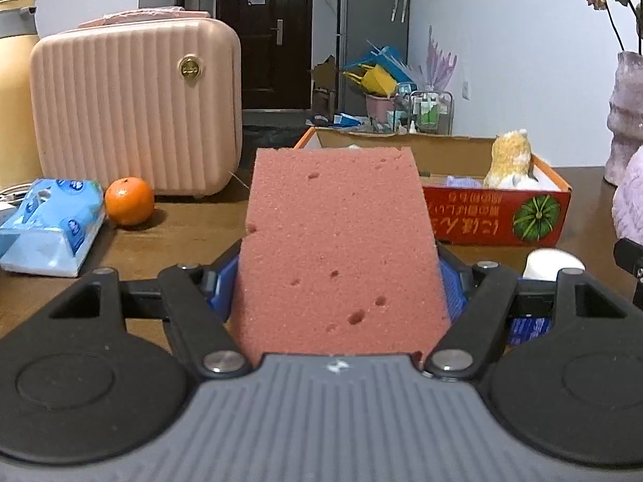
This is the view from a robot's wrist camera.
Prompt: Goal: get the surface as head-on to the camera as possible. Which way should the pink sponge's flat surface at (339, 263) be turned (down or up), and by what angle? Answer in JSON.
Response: {"turn": "down", "degrees": 32}

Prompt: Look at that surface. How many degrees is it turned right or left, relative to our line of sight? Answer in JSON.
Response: {"direction": "right", "degrees": 2}

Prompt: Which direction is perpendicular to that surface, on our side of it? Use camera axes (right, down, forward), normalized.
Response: [0.00, -0.58, -0.81]

